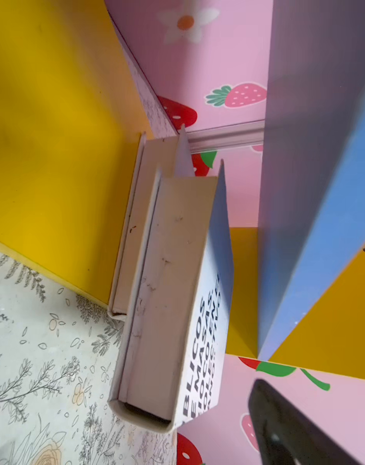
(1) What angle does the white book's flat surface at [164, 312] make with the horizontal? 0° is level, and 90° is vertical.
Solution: 88 deg
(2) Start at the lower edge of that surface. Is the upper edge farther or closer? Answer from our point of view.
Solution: farther
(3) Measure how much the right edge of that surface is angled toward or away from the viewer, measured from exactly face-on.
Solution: 13 deg toward the viewer
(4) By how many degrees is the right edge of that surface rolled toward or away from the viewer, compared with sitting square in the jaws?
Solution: 22 deg toward the viewer
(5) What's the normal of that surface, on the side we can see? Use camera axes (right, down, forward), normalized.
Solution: [-0.17, -0.43, -0.89]
